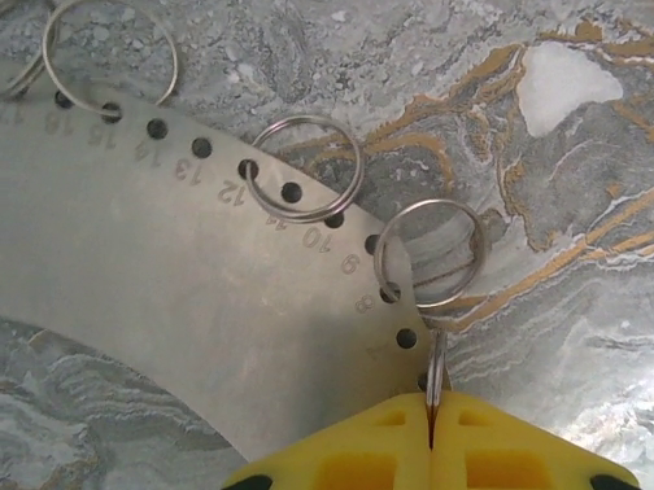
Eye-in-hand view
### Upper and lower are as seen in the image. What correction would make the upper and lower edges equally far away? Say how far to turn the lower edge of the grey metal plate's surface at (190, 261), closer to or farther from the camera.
Turn it 5° closer to the camera

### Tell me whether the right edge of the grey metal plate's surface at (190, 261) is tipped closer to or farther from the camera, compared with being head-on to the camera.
Closer

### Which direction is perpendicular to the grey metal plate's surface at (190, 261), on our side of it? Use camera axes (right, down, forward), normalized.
x=-0.18, y=0.06, z=-0.98

